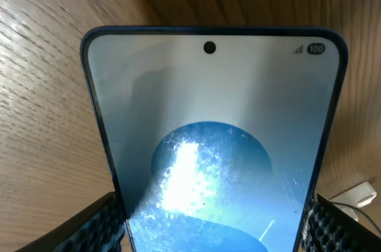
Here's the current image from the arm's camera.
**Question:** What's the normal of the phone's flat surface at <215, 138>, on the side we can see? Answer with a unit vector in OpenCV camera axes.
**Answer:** [-0.16, 0.41, -0.90]

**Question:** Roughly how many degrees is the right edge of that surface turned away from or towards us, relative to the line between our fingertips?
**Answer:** 3° towards

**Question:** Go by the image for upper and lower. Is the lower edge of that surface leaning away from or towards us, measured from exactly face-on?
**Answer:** Away

